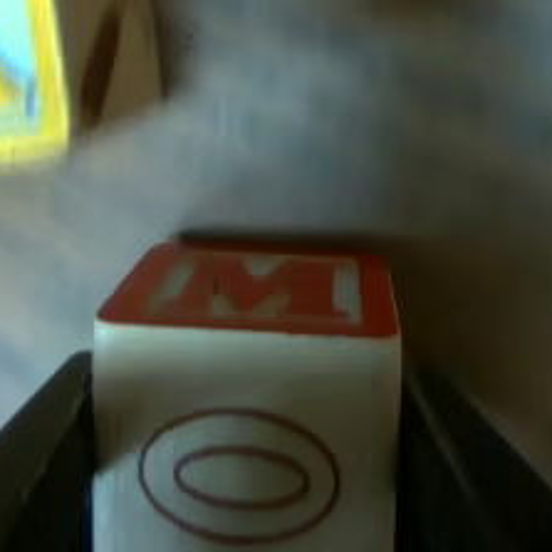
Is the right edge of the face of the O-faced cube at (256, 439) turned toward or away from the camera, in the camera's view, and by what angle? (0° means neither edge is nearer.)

3° toward

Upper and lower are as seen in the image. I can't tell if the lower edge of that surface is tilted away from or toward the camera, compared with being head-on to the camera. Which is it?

Away

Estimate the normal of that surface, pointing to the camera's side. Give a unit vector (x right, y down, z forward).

(-0.03, 0.32, -0.95)

